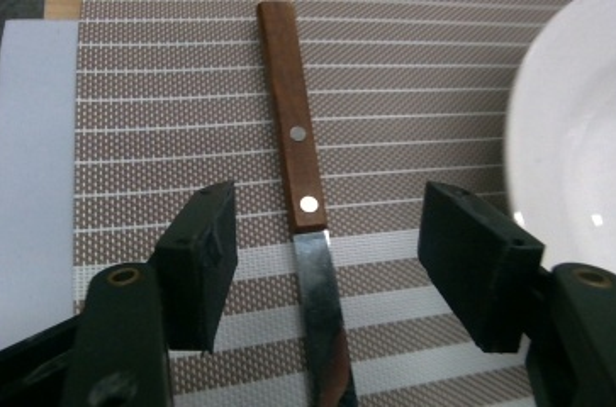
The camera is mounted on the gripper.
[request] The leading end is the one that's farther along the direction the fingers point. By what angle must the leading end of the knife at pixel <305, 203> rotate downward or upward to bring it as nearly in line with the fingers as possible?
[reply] Turn it downward by 63 deg.
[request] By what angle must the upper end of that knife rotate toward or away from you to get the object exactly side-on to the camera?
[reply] Turn it toward me by 12 deg.
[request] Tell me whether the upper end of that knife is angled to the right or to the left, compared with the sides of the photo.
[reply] To the left.
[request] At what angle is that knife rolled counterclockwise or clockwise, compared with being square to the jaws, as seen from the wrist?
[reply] Counterclockwise by 10 deg.
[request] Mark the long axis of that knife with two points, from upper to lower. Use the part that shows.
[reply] <272, 0> and <337, 406>
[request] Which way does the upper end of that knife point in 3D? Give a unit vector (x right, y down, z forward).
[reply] x=-0.16, y=-0.97, z=0.16
